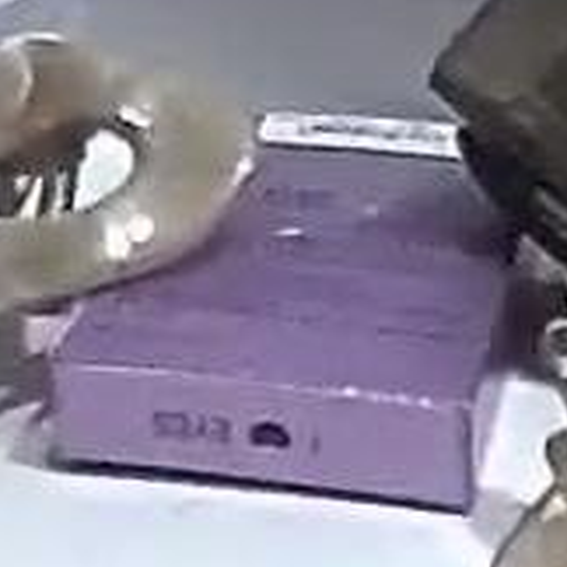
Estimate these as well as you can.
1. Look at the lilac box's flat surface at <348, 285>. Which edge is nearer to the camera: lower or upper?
Lower
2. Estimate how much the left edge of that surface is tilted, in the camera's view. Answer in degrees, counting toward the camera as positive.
2
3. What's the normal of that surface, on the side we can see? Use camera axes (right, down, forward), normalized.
(0.00, -0.89, -0.45)
